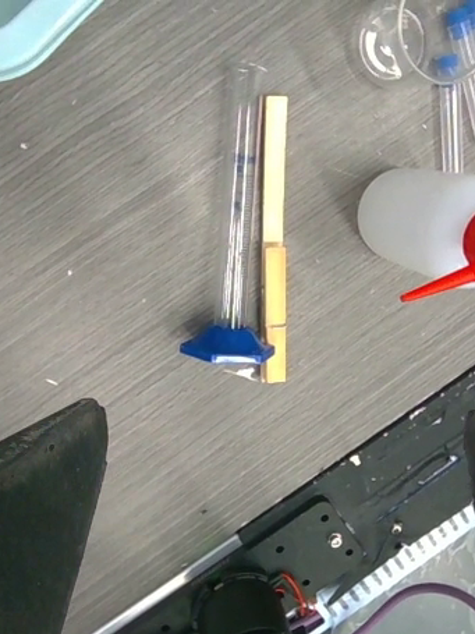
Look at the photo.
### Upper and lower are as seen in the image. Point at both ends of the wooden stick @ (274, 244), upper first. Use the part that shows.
(273, 96) and (275, 382)

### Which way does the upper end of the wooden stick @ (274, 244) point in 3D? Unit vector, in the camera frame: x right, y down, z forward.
(-0.02, -0.98, -0.18)

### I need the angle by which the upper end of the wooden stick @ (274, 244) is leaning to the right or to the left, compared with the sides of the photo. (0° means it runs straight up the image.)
0 degrees

